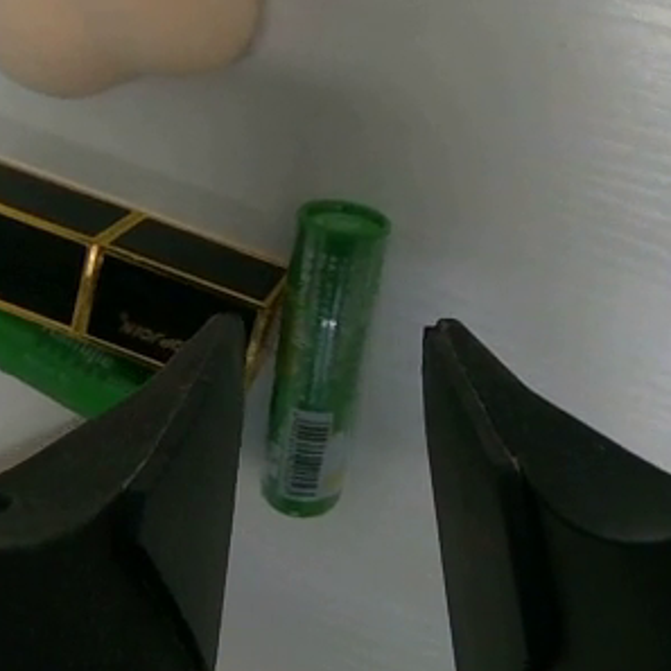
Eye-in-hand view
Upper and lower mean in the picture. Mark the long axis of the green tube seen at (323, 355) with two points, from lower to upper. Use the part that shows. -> (297, 516) and (348, 202)
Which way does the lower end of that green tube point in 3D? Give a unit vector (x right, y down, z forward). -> [-0.15, 0.90, 0.41]
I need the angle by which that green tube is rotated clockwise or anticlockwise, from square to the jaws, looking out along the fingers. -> 11° clockwise
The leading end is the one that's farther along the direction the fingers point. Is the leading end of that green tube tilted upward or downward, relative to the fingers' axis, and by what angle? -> 57° upward
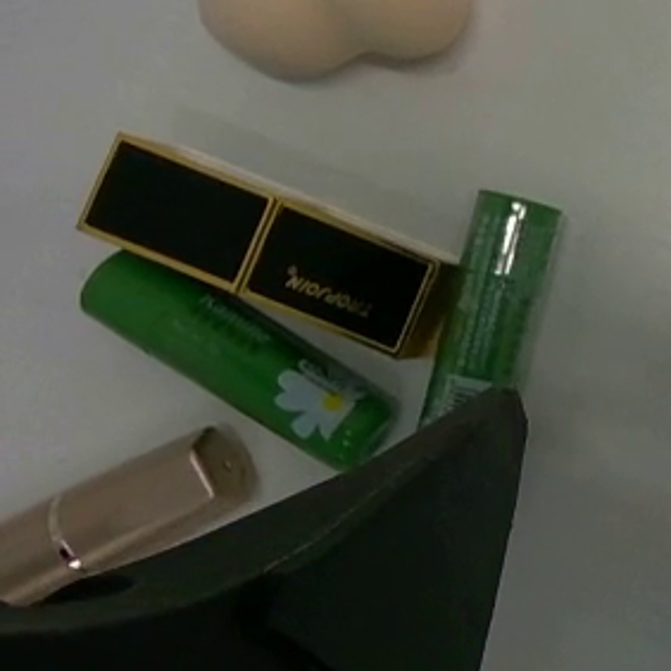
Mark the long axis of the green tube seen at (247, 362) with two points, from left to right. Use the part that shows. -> (98, 268) and (381, 445)
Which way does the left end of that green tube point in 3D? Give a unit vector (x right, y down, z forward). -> [-0.78, -0.53, 0.33]
